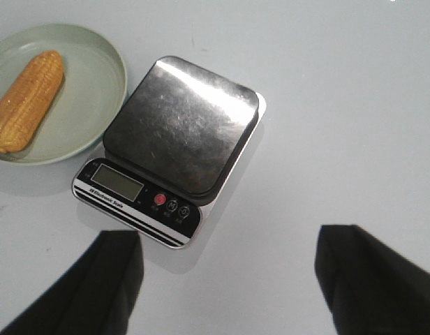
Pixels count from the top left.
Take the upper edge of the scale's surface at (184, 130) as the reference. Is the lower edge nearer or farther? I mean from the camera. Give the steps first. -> Normal (right, down, forward): (-0.01, -0.36, -0.93)
Result: nearer
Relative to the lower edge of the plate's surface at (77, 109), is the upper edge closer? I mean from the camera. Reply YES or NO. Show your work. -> Normal (right, down, forward): (-0.03, -0.37, -0.93)
Result: NO
